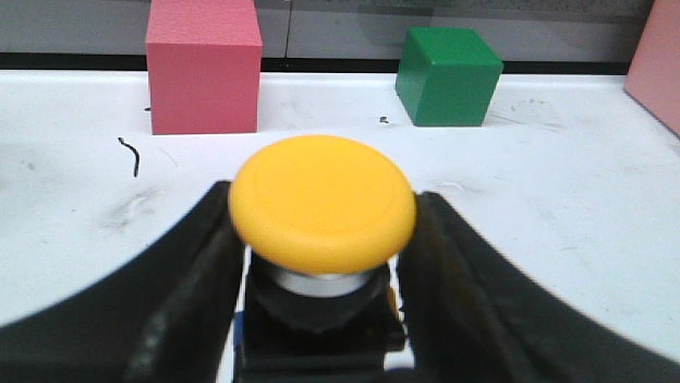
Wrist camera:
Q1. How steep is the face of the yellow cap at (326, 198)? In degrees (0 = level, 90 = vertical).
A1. 4 degrees

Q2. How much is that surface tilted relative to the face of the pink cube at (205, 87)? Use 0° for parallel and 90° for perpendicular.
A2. 86 degrees

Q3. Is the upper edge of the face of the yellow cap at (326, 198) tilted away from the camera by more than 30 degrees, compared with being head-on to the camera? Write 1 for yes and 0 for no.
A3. 1

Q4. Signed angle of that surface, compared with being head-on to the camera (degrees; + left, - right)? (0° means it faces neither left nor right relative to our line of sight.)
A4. -8

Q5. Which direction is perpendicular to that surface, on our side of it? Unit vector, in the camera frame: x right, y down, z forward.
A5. (0.11, -0.77, -0.63)

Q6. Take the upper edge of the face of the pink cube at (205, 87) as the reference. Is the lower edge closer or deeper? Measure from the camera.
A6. deeper

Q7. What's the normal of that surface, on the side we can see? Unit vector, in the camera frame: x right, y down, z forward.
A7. (0.20, 0.70, -0.69)

